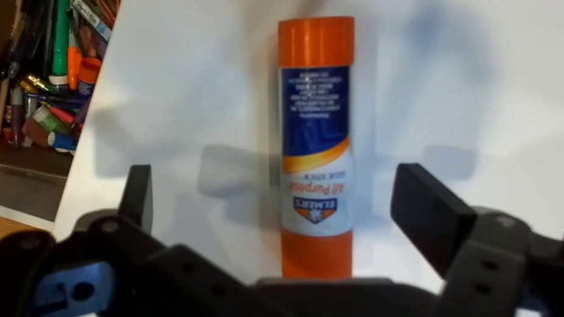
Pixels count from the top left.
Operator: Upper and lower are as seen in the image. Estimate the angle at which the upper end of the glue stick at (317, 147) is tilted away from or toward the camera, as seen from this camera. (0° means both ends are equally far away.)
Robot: 12 degrees toward.
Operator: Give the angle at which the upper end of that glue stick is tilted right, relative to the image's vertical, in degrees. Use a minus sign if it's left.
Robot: -1
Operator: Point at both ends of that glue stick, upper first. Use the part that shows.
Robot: (315, 17) and (319, 280)
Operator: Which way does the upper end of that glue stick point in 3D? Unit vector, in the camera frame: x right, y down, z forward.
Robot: x=-0.02, y=-0.98, z=-0.22
